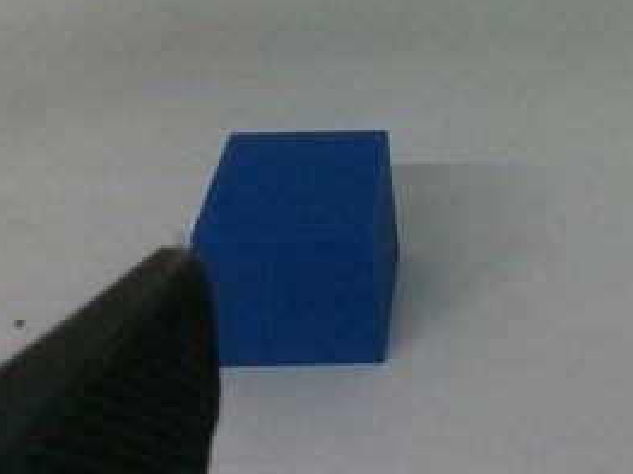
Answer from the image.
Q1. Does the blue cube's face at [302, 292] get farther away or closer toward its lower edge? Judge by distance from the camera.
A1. farther away

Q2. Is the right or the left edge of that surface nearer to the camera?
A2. right

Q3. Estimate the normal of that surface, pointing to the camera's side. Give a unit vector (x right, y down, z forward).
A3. x=-0.10, y=0.69, z=-0.71

